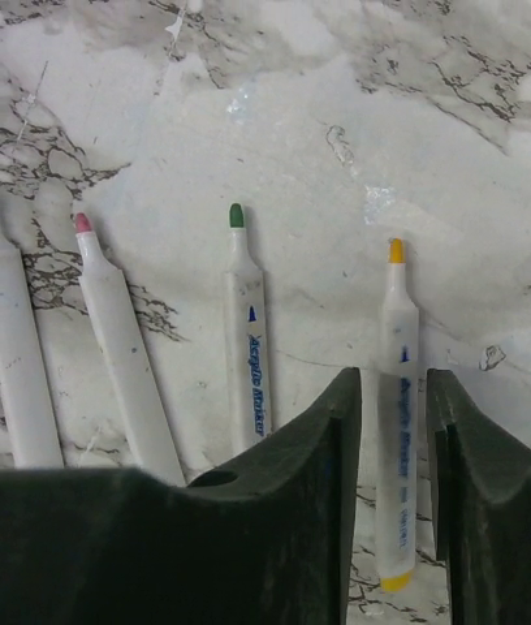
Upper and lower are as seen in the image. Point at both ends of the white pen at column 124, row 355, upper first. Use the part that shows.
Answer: column 79, row 214 and column 168, row 490
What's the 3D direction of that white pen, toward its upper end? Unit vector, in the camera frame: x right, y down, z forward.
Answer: x=-0.25, y=-0.96, z=-0.08
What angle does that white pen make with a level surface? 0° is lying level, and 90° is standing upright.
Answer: 1 degree
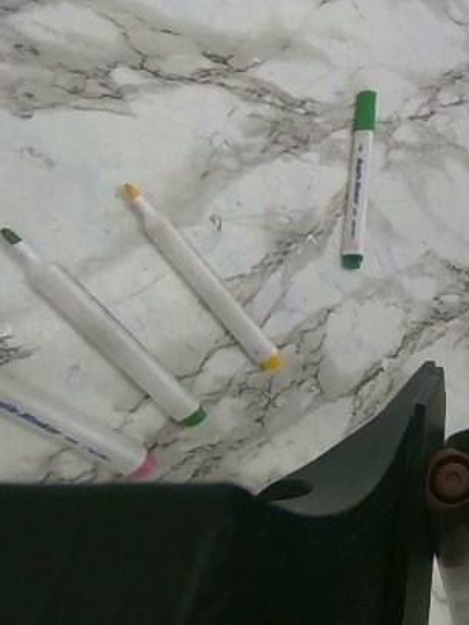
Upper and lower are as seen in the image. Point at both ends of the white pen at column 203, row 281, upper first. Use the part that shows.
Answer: column 124, row 186 and column 276, row 367
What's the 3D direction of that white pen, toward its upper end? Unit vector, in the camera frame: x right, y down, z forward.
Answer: x=-0.60, y=-0.78, z=-0.18
